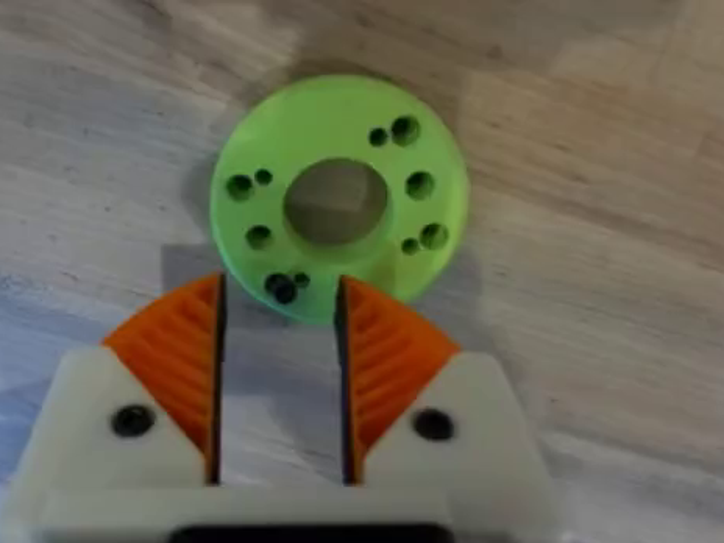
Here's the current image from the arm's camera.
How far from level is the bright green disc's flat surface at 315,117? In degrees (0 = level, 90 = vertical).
0 degrees
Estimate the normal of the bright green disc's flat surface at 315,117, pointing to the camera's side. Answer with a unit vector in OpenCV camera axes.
(0.11, 0.38, -0.92)
